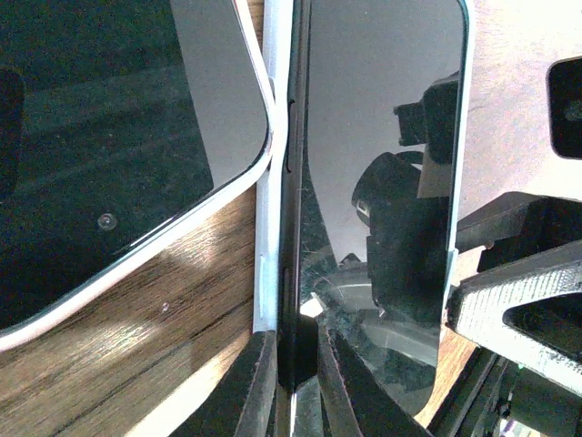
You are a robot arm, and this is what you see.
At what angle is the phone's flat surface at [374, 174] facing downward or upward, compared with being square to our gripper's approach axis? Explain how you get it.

Normal (right, down, forward): x=0.54, y=0.14, z=-0.83
Fingers: x=0.01, y=-0.41, z=0.91
Result: 14 deg up

